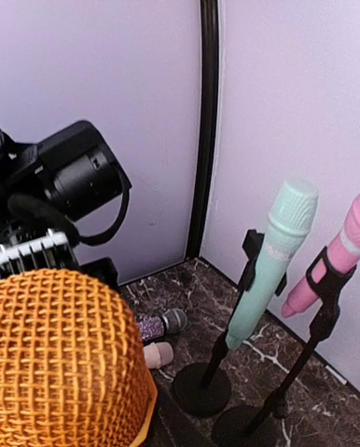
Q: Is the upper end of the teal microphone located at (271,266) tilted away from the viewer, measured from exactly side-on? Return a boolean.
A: False
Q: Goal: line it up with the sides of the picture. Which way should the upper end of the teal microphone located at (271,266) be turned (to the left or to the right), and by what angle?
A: Turn it 24 degrees left.
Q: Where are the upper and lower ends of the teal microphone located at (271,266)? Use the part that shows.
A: (304,180) and (229,348)
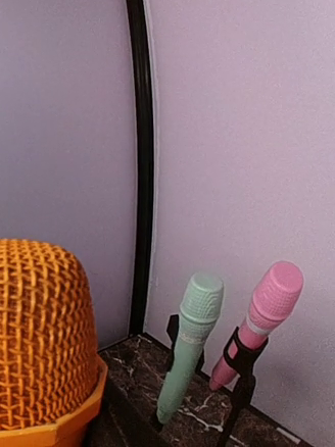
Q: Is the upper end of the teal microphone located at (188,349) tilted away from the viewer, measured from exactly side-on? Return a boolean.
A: False
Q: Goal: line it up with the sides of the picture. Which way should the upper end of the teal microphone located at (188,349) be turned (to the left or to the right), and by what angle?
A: Turn it 18 degrees left.
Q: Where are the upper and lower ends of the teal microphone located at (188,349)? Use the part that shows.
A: (209,274) and (160,423)
